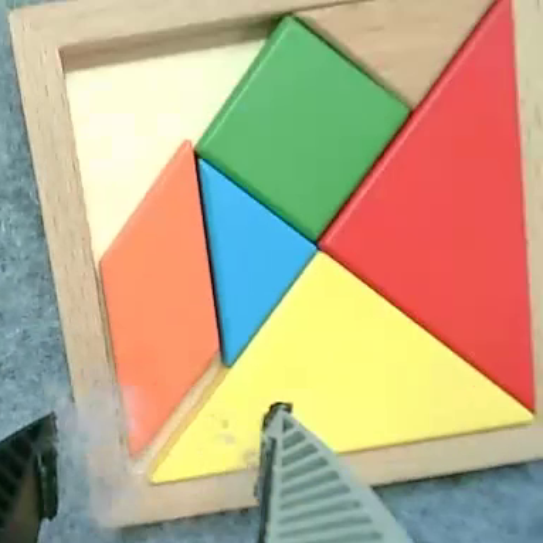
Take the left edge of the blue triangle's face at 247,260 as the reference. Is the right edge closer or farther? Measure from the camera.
Farther
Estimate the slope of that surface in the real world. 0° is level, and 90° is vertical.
1 degree
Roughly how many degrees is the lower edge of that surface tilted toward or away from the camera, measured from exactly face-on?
Away from the camera by 2 degrees
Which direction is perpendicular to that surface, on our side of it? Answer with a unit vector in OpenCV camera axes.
x=0.27, y=0.05, z=-0.96
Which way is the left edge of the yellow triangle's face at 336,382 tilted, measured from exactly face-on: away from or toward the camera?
Toward the camera
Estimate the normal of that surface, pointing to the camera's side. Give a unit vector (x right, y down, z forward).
x=0.29, y=0.06, z=-0.96
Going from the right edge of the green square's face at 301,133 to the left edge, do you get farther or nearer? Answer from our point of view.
Nearer
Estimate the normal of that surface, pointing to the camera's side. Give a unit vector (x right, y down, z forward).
x=0.28, y=0.04, z=-0.96
